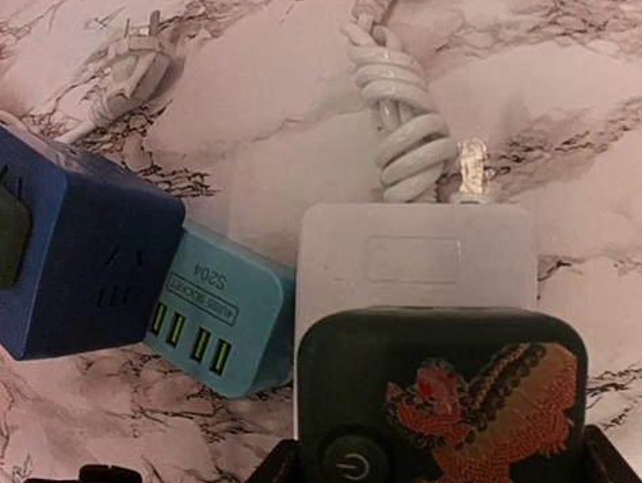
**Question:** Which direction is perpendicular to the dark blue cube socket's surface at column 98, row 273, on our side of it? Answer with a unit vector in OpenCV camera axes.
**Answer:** (0.86, 0.38, -0.33)

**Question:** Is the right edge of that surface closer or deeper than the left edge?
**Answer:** Deeper.

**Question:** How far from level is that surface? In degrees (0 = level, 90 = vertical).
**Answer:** 89°.

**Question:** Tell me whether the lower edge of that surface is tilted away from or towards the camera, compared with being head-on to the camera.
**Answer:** Away.

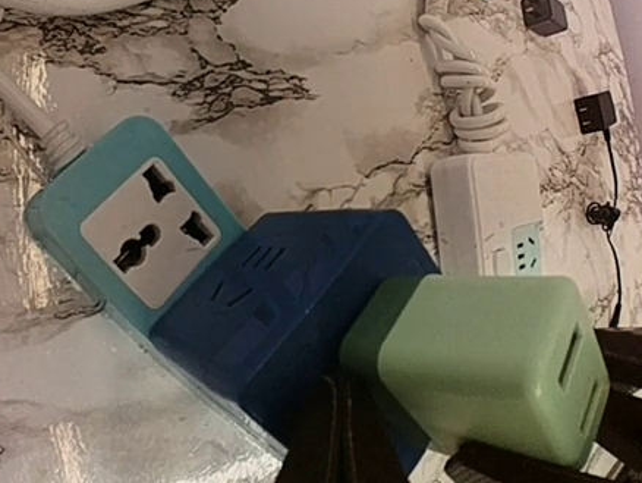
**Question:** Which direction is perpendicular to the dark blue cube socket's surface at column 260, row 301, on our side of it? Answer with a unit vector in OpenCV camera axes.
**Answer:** (-0.51, -0.69, -0.51)

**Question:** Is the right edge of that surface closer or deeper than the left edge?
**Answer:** Closer.

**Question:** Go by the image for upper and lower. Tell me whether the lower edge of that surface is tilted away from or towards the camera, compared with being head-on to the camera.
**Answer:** Towards.

